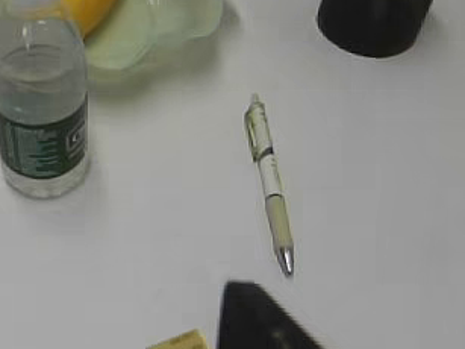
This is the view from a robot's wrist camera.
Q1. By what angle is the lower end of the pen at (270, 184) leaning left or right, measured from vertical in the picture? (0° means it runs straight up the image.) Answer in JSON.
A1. {"direction": "right", "degrees": 13}

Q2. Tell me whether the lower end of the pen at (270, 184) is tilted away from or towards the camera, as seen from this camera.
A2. towards

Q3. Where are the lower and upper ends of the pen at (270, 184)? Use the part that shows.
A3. (291, 275) and (250, 95)

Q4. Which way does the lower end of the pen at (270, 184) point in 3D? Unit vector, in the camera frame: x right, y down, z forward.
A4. (0.14, 0.78, -0.61)

